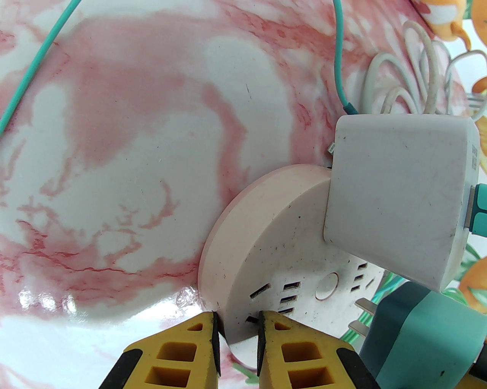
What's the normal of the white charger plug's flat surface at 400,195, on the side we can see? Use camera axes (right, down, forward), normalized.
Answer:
(-0.87, 0.06, -0.50)
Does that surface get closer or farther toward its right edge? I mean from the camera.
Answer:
Closer
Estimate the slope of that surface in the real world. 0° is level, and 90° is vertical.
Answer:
90 deg
